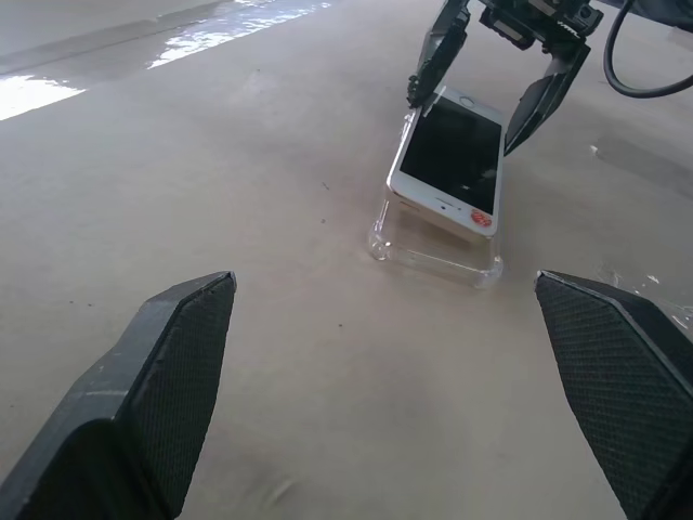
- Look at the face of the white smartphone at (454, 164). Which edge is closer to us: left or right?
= left
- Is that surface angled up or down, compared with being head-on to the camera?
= up
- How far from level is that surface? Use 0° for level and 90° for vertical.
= 6°
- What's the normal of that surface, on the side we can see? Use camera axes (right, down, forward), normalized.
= [0.23, -0.60, -0.77]
